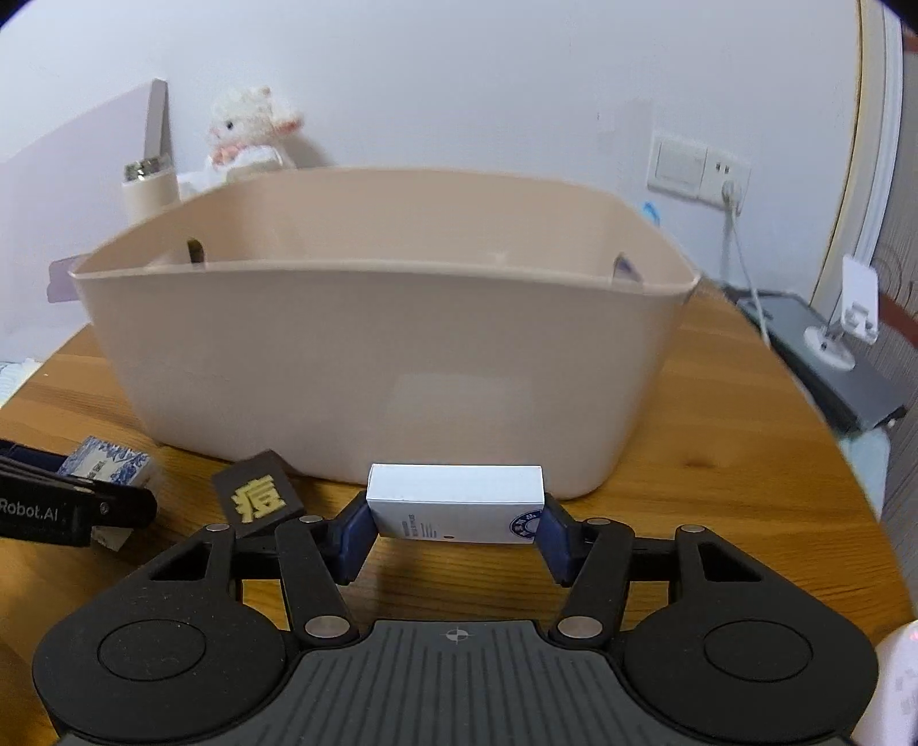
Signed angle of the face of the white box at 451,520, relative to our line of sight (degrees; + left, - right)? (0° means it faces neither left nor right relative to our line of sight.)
5
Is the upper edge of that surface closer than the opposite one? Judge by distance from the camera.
yes
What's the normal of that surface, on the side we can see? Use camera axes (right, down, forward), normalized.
(-0.04, 0.54, -0.84)
